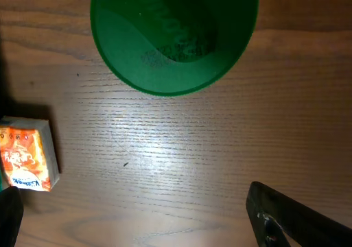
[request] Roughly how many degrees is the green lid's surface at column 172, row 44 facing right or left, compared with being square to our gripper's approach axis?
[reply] left by 9°
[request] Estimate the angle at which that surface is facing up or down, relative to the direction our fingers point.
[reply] down by 3°
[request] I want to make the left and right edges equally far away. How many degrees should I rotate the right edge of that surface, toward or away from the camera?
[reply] turn it toward the camera by 1°
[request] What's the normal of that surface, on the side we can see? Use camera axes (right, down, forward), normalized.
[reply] [0.02, 0.45, -0.89]
